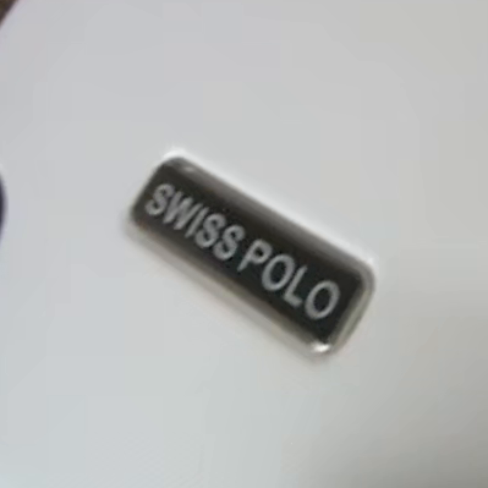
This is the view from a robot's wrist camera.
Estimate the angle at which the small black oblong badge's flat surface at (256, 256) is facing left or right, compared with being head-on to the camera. left by 35°
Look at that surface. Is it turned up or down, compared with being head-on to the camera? up
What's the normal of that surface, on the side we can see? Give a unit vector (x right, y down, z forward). [-0.55, -0.36, -0.75]
